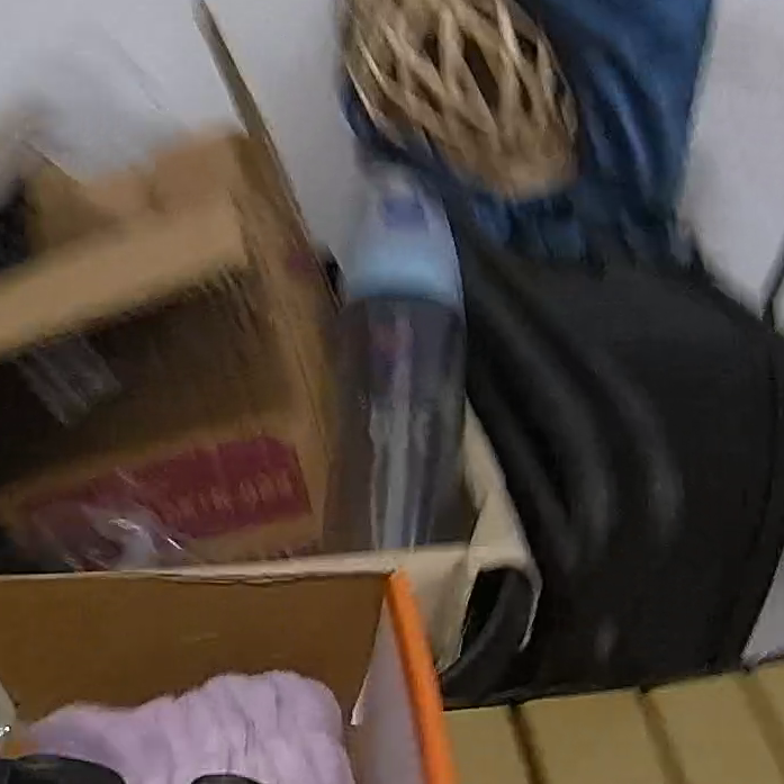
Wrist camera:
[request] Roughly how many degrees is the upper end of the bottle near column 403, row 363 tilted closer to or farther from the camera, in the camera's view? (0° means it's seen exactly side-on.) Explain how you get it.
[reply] Ends: upper column 403, row 168; lower column 383, row 559
Axis, lower to upper (right, down, forward): x=0.09, y=-0.93, z=0.37
Result: 25 degrees farther.
